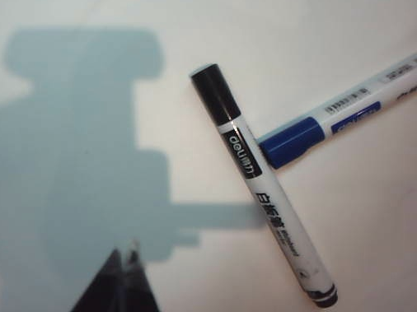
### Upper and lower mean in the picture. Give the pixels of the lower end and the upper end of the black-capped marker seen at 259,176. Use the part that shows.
328,306 and 201,68

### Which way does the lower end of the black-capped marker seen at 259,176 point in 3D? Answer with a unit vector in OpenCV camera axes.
(0.46, 0.87, 0.19)

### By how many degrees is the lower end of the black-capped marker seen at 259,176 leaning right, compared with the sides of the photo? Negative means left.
28

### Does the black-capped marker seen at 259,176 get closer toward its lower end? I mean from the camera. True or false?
false

